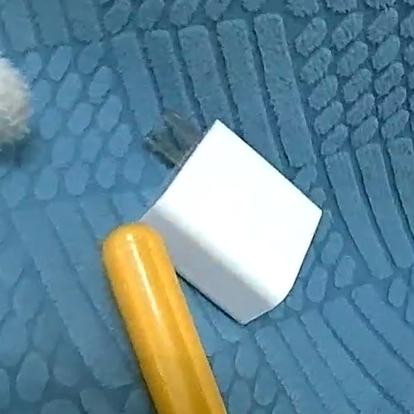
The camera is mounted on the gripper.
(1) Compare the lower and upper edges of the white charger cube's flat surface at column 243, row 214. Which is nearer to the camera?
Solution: lower
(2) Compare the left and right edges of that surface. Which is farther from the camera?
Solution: right
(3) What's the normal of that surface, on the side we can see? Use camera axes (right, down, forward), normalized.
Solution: [0.52, -0.39, -0.76]
